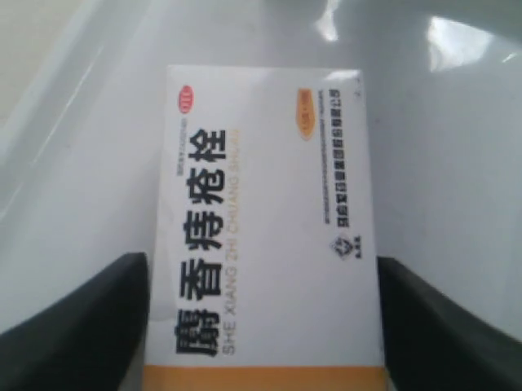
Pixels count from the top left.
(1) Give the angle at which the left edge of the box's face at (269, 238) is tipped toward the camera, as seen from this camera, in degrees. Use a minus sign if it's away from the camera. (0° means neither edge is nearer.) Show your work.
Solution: Normal (right, down, forward): x=0.05, y=-0.25, z=-0.97
Result: 4
